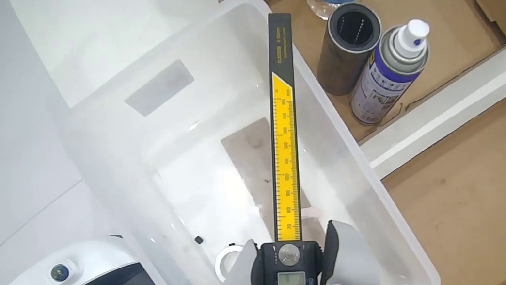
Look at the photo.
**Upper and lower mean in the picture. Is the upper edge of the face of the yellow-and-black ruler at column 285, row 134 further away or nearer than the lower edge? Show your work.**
Normal (right, down, forward): (-0.12, -0.52, -0.85)
Result: Further away

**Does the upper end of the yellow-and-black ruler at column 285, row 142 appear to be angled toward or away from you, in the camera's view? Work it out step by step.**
Ends: upper column 279, row 13; lower column 289, row 240
Axis, lower to upper (right, down, forward): (0.01, -0.85, 0.52)
Result: Away

